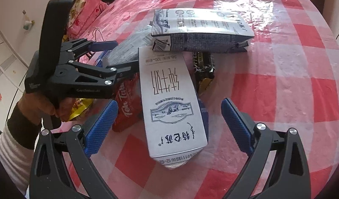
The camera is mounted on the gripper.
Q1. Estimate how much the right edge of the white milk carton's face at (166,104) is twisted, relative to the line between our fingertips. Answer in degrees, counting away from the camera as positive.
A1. -3

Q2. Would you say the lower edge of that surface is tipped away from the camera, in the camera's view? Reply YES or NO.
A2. NO

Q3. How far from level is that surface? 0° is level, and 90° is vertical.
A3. 21°

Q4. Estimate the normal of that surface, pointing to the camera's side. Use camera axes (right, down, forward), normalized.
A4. [-0.06, -0.39, -0.92]

